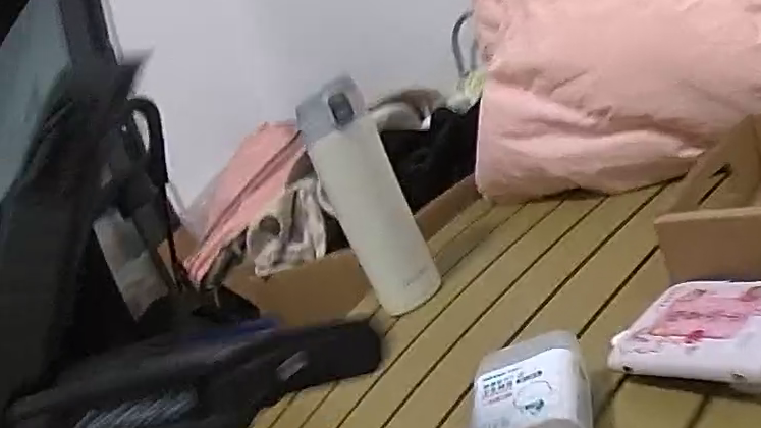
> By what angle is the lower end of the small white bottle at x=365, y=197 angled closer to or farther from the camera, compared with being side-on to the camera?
Farther by 13°
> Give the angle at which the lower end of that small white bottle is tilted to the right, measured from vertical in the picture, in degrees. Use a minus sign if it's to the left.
23
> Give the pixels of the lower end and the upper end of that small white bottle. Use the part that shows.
x=416, y=307 and x=323, y=86
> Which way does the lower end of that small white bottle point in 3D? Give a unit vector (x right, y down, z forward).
[0.44, 0.86, 0.25]
